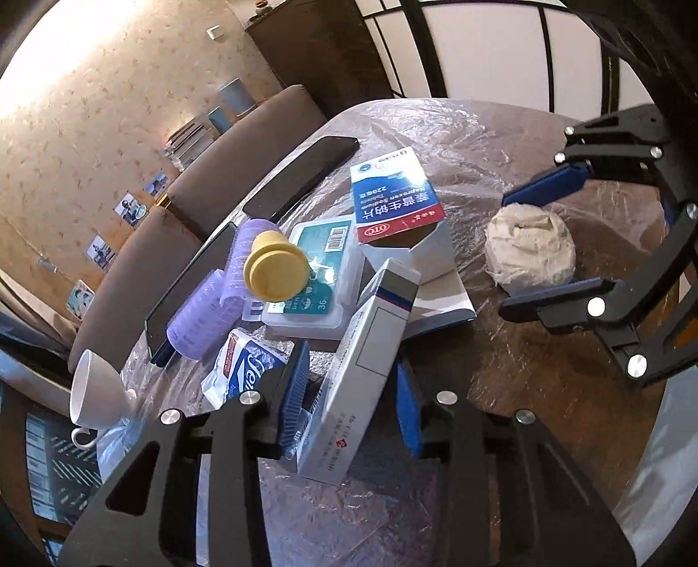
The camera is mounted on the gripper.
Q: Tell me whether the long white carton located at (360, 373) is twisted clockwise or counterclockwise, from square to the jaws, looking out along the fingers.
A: Clockwise.
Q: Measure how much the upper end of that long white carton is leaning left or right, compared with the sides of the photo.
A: 22 degrees right.
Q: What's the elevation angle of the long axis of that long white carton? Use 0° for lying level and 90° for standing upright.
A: 9 degrees.
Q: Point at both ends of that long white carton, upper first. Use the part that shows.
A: (401, 262) and (314, 481)
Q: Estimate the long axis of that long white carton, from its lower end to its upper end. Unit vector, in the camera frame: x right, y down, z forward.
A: x=0.36, y=-0.91, z=0.22
